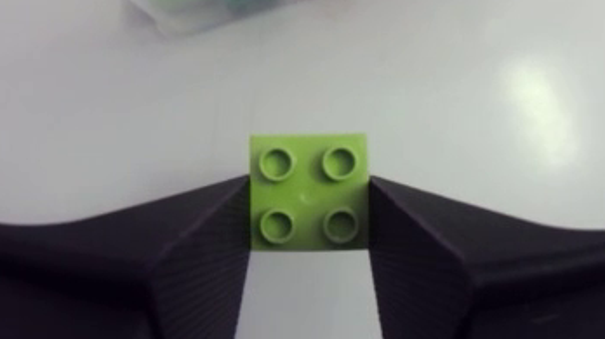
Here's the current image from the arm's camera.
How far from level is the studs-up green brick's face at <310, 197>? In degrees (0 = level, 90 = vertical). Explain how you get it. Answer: Normal (right, down, forward): [-0.04, -0.06, -1.00]
Up: [-0.03, -0.09, -1.00]
Result: 2°
